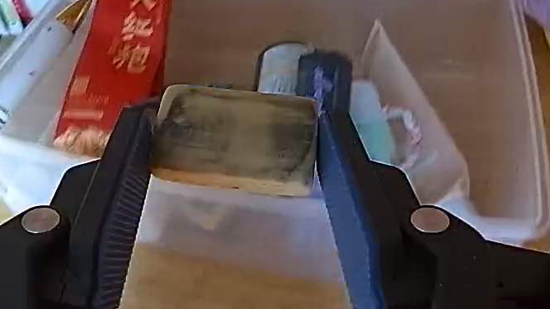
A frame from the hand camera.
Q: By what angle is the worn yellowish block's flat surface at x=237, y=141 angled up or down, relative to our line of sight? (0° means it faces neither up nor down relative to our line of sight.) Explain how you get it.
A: Normal (right, down, forward): [0.05, -0.36, -0.93]
Result: 22° up
